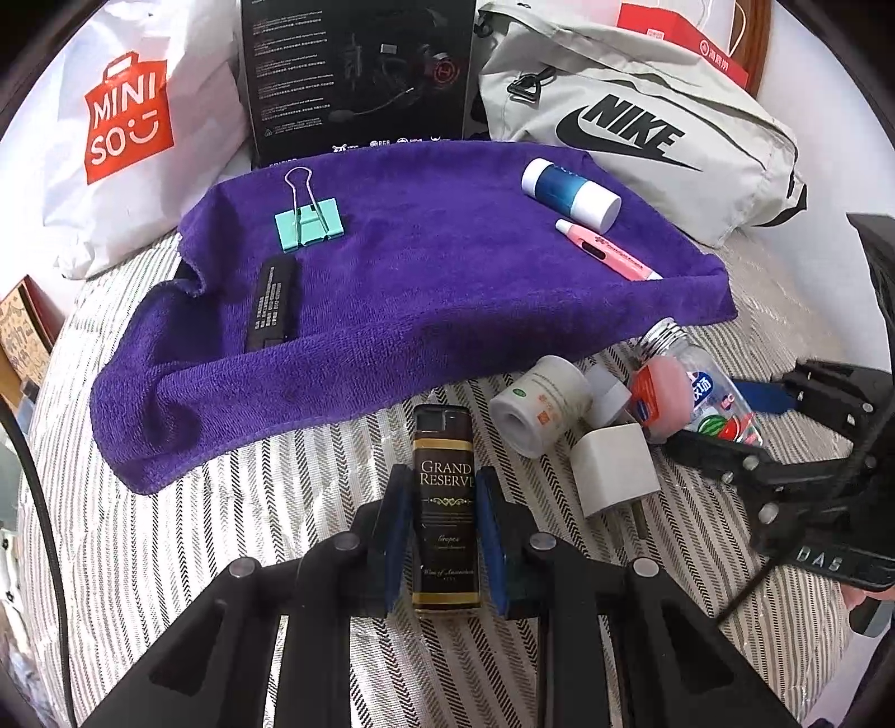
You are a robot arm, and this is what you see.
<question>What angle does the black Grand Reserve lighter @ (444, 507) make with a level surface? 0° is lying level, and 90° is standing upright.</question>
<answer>2°</answer>
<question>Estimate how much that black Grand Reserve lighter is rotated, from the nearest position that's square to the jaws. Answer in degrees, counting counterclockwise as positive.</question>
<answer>3</answer>
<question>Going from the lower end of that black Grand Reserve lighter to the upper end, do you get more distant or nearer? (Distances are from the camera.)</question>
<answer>more distant</answer>
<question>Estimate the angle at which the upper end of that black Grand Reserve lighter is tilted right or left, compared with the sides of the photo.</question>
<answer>left by 2°</answer>
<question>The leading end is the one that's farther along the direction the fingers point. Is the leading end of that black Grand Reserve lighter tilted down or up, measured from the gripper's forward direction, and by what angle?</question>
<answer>up by 46°</answer>
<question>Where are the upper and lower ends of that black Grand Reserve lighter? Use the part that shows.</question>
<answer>(440, 404) and (448, 609)</answer>
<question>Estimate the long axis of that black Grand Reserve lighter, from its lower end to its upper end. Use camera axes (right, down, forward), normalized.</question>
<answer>[-0.04, -0.84, 0.53]</answer>
